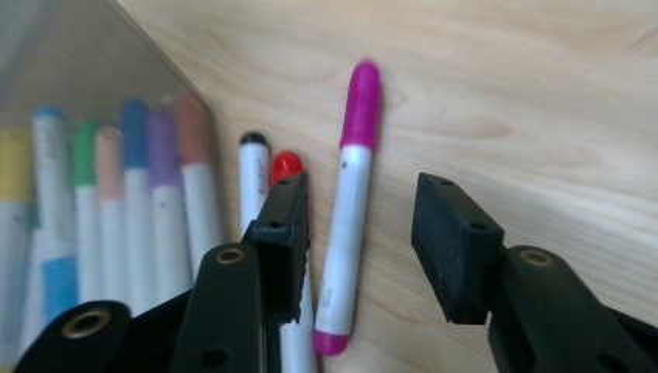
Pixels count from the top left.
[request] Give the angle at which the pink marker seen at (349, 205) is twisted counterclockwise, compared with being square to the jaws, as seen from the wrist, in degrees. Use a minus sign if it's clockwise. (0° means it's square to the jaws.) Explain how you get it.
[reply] Ends: upper (369, 61); lower (329, 355)
Axis, lower to upper (right, down, forward): [0.14, -0.97, 0.20]
Fingers: [-0.01, -0.31, 0.95]
Result: -9
